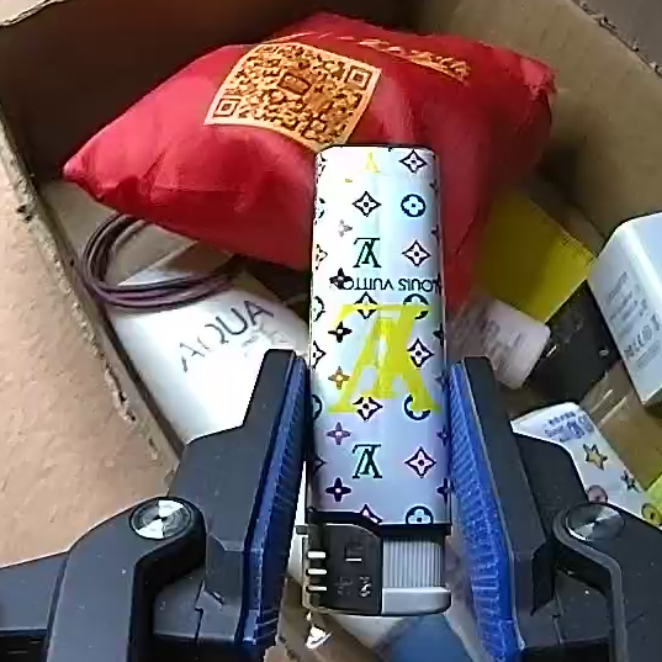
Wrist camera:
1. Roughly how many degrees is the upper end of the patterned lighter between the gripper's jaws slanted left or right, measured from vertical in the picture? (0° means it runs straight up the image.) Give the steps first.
Ends: upper (372, 147); lower (384, 615)
Result: 1° left
